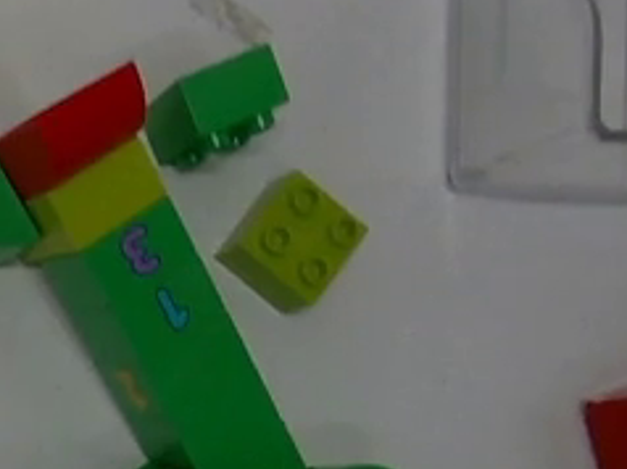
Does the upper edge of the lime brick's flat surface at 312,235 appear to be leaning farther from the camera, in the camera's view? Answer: Yep.
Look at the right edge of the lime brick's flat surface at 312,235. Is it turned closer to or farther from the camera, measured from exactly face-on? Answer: Farther from the camera.
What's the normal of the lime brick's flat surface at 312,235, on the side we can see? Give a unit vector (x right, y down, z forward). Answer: [0.46, -0.20, -0.86]
